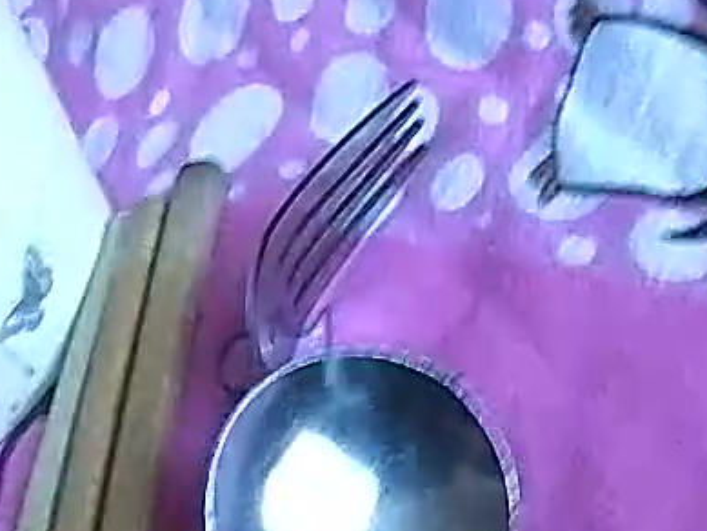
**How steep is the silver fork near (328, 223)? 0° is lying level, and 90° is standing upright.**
1°.

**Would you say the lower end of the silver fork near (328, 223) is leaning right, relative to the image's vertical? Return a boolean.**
False

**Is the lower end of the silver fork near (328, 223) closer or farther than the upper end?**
Closer.

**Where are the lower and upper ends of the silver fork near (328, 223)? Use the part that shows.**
(241, 362) and (419, 86)

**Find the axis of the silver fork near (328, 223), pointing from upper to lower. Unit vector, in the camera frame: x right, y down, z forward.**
x=-0.43, y=0.73, z=-0.53

